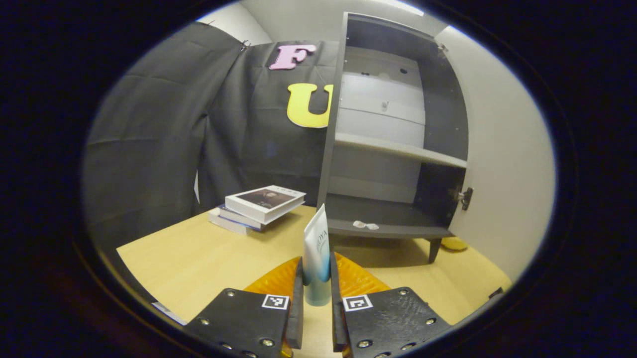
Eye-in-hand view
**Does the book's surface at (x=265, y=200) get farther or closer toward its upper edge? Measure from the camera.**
Farther.

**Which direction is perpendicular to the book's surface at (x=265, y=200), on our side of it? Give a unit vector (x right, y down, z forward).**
(0.19, -0.97, -0.17)

